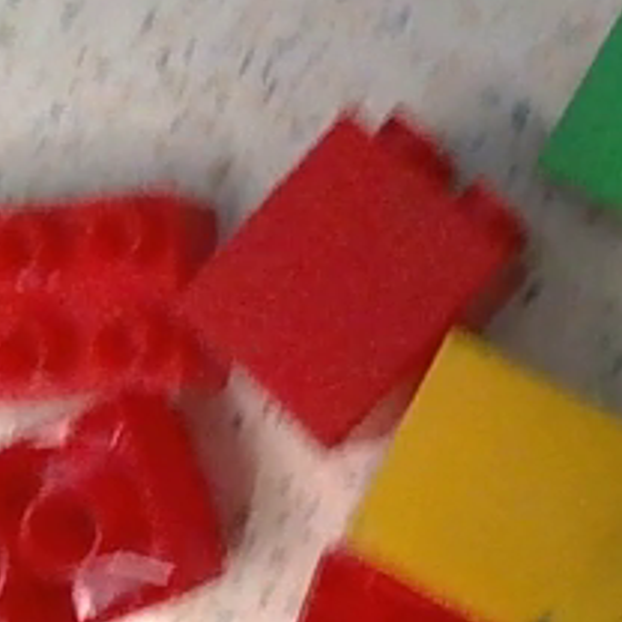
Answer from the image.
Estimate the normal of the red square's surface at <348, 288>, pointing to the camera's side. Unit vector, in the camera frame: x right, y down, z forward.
x=-0.29, y=-0.05, z=-0.96
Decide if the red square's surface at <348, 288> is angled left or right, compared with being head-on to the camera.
Left
